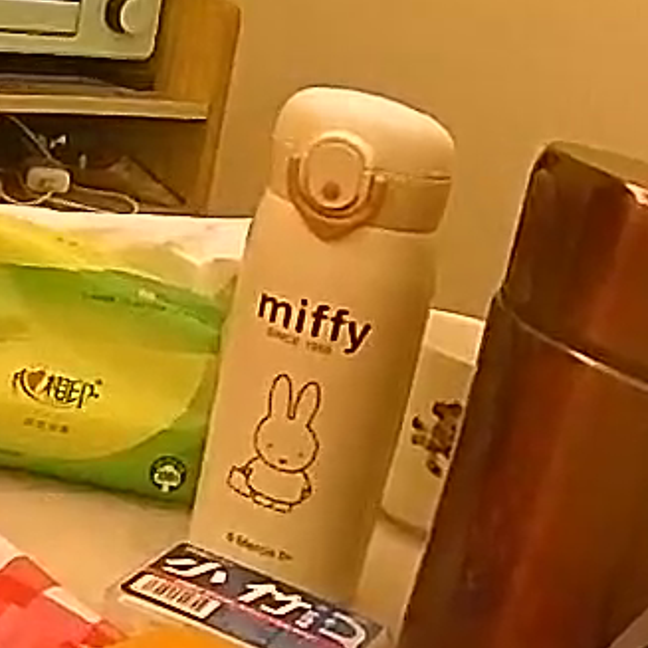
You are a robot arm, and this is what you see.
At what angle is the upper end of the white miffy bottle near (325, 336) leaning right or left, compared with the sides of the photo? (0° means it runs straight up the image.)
right by 11 deg
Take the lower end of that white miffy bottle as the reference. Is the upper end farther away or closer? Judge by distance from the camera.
closer
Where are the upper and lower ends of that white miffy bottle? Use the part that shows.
(371, 94) and (274, 580)
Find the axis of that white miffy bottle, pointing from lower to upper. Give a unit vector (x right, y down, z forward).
(0.20, -0.94, -0.27)
